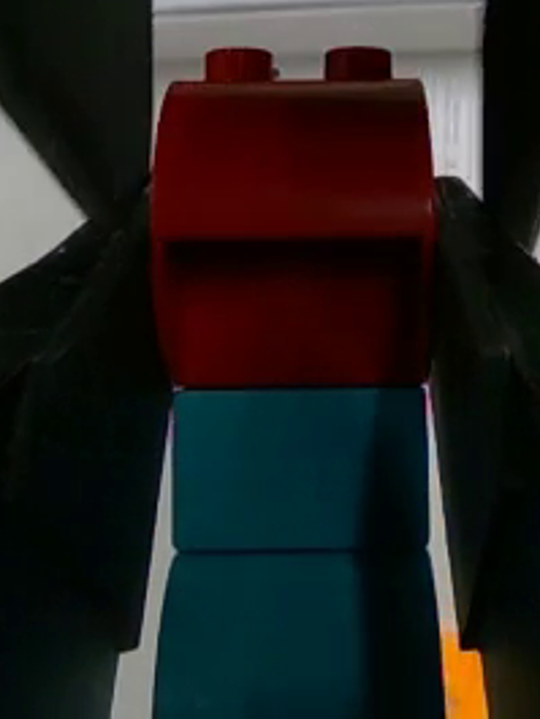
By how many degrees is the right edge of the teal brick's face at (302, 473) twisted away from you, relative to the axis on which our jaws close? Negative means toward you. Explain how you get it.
Normal (right, down, forward): [-0.10, 0.06, -0.99]
Line between the fingertips: [1.00, 0.00, -0.07]
Result: -2

